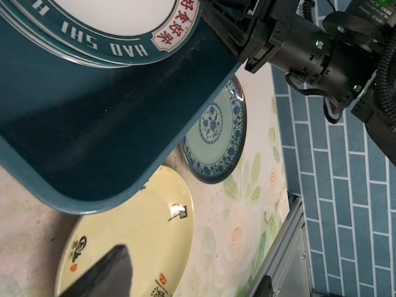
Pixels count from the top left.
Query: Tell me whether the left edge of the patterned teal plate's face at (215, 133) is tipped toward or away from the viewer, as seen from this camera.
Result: Toward
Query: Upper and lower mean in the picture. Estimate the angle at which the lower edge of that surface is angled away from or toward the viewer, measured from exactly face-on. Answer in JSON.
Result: {"direction": "away", "degrees": 5}
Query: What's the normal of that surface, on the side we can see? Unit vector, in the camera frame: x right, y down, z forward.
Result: [0.76, 0.08, -0.65]
